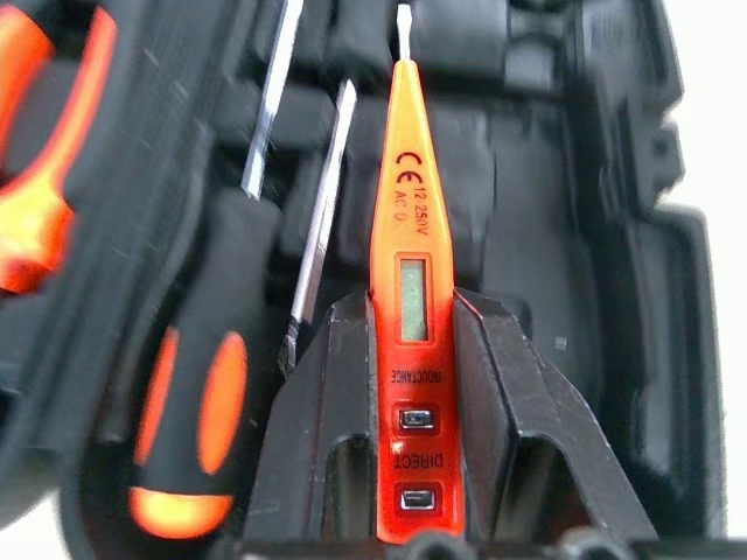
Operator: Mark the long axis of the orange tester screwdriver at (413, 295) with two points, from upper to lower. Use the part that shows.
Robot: (405, 56) and (420, 542)
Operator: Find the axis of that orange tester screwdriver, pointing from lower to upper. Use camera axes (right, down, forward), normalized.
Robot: x=-0.01, y=-0.97, z=0.23
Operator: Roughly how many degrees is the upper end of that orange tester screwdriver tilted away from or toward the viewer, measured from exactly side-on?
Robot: Away from the viewer by 14 degrees.
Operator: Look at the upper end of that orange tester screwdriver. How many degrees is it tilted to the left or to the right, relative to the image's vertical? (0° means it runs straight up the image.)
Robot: To the left by 2 degrees.
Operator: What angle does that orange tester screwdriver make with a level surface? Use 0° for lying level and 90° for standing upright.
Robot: 7 degrees.
